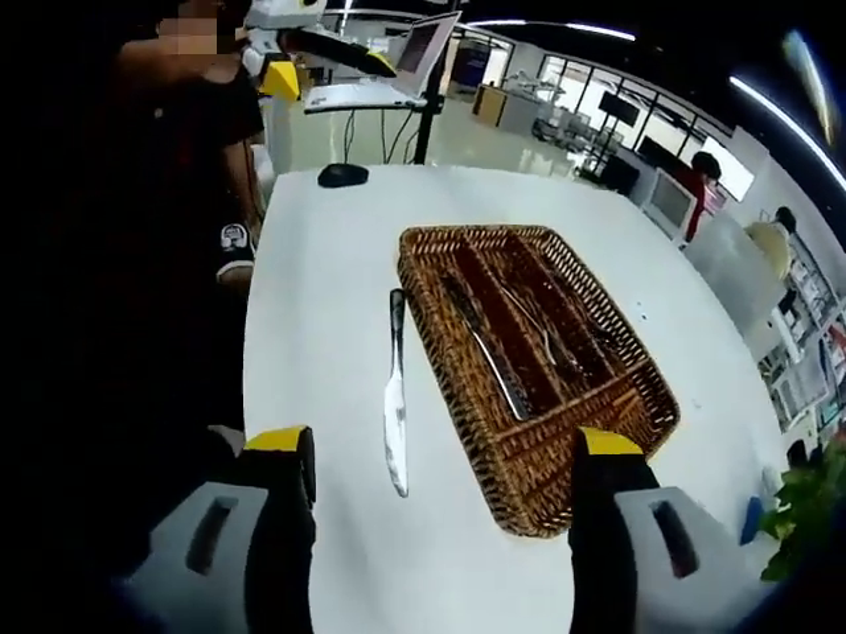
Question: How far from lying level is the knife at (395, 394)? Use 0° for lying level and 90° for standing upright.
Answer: 0 degrees.

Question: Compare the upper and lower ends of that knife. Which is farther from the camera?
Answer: The upper end.

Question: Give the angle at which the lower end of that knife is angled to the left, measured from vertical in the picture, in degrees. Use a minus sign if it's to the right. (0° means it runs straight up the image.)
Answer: 0

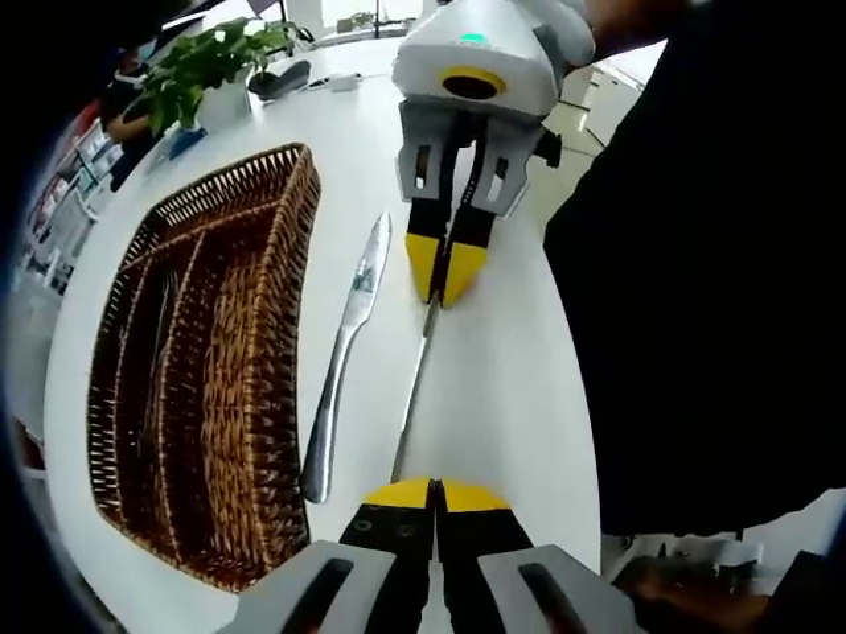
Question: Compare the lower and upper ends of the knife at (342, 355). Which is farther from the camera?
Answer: The upper end.

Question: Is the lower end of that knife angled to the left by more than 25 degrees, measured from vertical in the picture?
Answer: No.

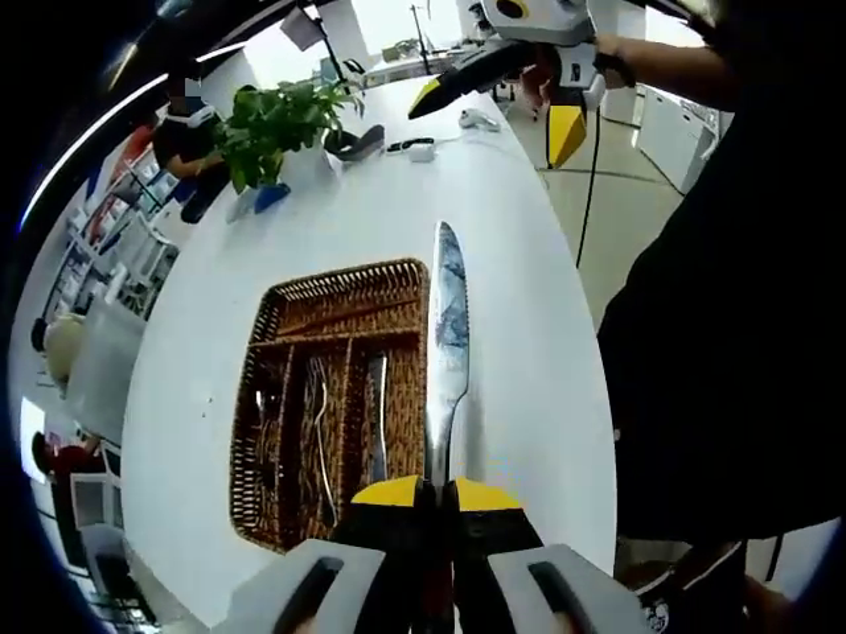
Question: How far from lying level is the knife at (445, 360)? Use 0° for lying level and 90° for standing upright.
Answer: 6 degrees.

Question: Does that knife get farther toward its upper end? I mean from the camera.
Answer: Yes.

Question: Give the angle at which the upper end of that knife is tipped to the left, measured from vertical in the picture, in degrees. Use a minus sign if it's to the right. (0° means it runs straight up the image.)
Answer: -4

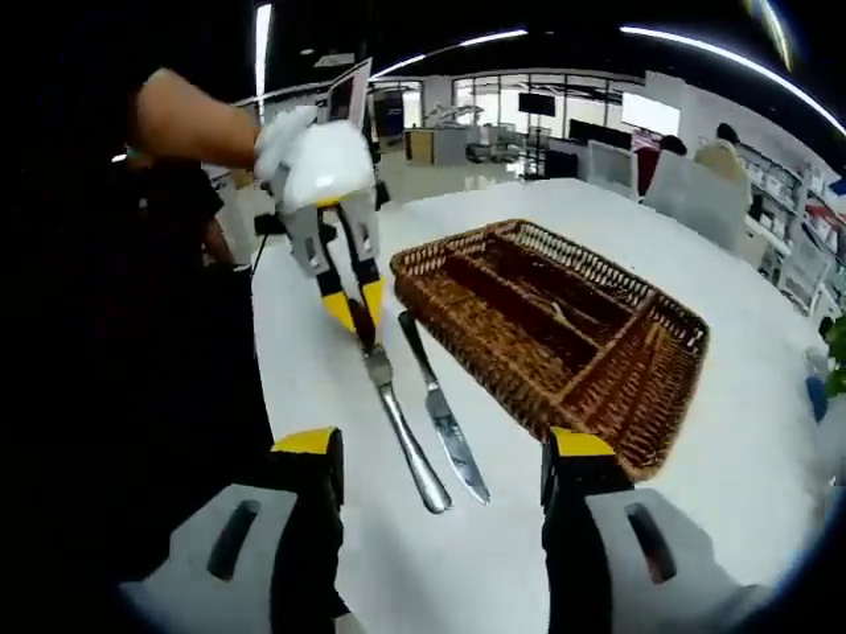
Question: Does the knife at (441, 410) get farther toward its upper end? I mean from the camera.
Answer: Yes.

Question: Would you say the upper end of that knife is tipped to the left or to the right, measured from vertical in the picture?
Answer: Left.

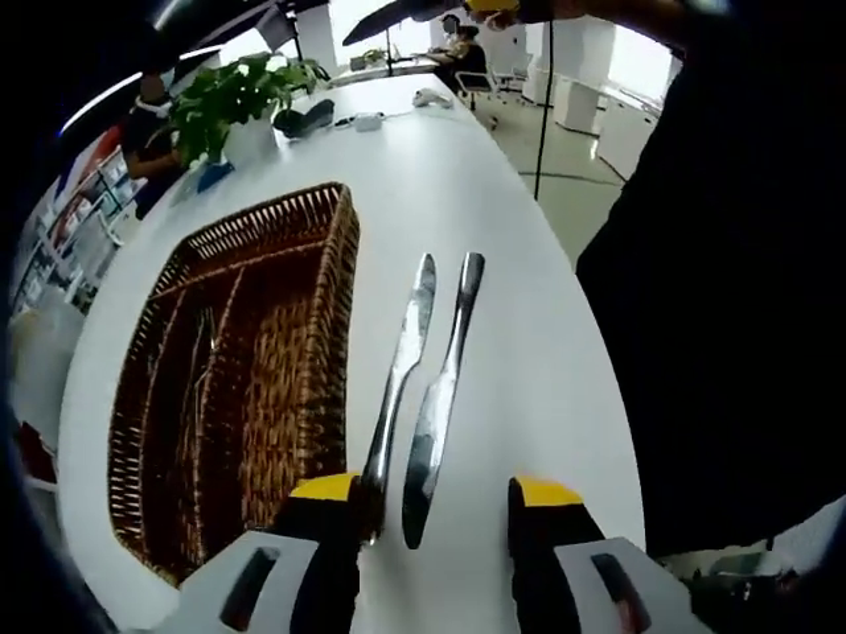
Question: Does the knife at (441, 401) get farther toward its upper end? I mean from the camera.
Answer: Yes.

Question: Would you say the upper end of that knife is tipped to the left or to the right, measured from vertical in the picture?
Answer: Right.

